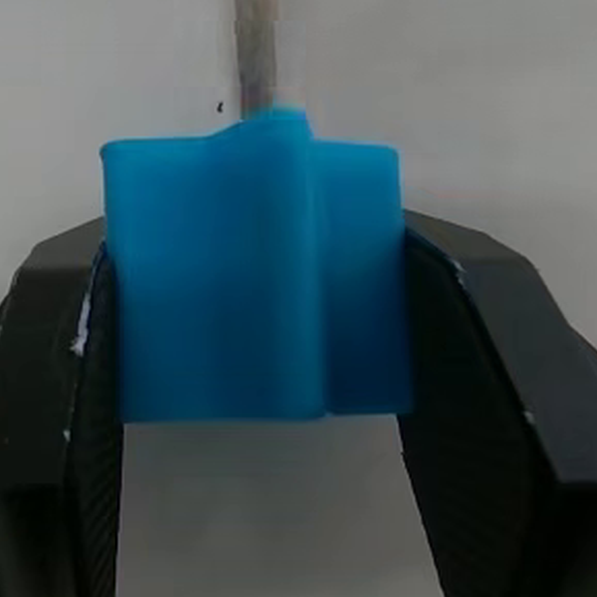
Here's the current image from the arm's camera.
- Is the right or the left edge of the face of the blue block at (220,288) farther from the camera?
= Left.
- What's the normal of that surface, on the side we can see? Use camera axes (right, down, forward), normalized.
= [-0.18, 0.04, -0.98]
